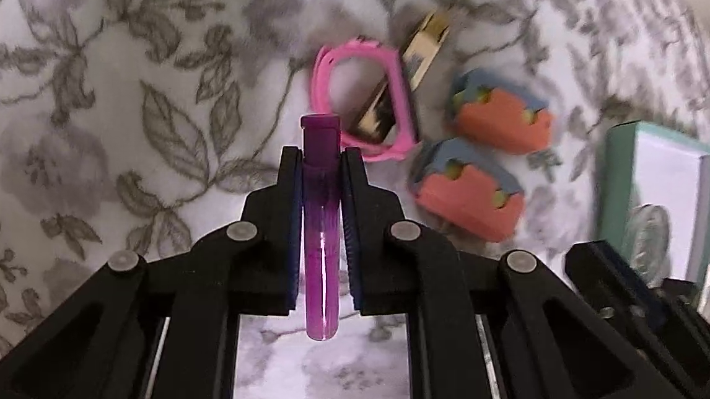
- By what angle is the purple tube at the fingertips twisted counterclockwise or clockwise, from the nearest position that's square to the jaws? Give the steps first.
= Ends: upper column 322, row 114; lower column 322, row 339
Axis, lower to upper (right, down, forward): (0.01, -0.95, -0.30)
Fingers: (-0.10, -0.59, 0.80)
Result: Counterclockwise by 1 degree.
